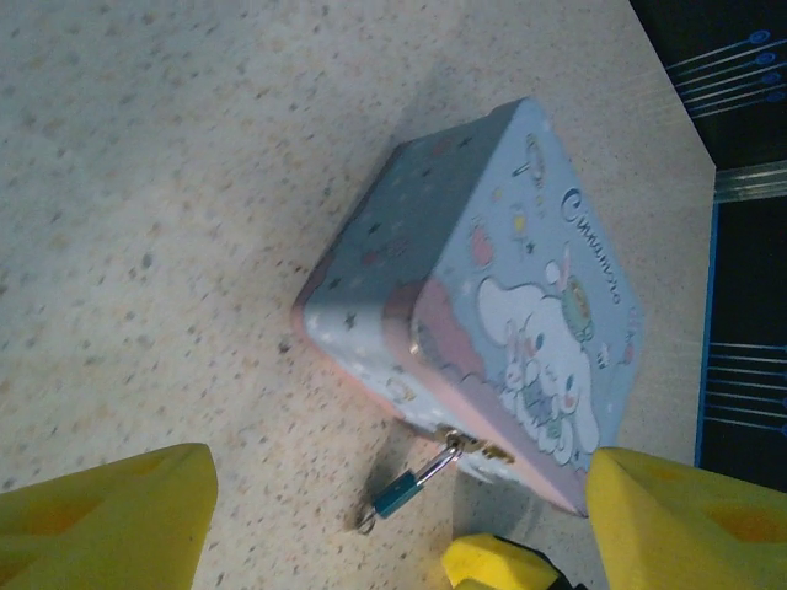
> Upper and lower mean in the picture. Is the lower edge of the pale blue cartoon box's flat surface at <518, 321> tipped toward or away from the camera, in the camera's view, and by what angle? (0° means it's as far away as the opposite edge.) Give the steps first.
Normal (right, down, forward): (0.69, 0.01, -0.73)
Result: 4° away
